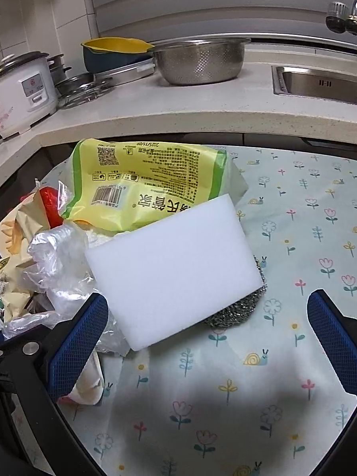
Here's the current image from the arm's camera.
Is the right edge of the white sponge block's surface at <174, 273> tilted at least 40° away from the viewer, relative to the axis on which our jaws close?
nope
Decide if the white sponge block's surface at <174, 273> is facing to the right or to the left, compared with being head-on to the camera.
right
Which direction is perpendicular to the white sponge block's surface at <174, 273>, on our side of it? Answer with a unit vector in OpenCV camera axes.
[0.22, 0.01, -0.97]
